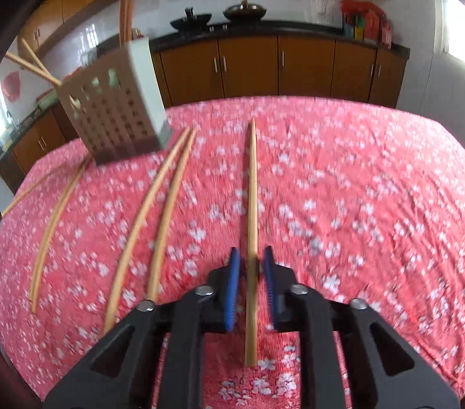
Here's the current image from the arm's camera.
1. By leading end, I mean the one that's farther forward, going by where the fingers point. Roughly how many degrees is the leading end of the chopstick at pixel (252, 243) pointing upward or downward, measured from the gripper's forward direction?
up by 36 degrees
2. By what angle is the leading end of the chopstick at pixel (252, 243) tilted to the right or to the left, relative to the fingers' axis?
right by 1 degree
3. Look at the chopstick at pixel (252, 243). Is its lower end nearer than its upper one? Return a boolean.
true
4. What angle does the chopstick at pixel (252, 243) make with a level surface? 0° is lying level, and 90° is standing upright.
0 degrees
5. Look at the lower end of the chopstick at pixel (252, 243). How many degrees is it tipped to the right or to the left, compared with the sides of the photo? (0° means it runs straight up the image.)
left by 1 degree
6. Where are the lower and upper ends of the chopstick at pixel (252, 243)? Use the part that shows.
(251, 366) and (253, 118)
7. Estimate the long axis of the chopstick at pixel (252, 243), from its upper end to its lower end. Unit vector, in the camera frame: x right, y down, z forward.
[-0.07, 0.78, -0.62]
